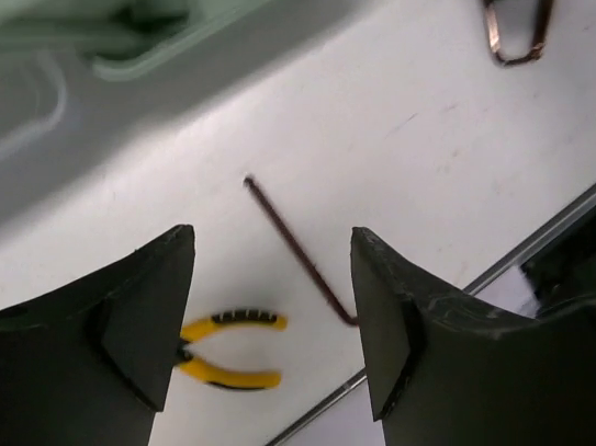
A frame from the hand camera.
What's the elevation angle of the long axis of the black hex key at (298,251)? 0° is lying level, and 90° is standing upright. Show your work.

Ends: upper (246,177); lower (353,329)
Axis, lower to upper (right, down, forward): [-0.56, -0.80, -0.22]
Up: [0.23, 0.12, -0.97]
Result: 1°

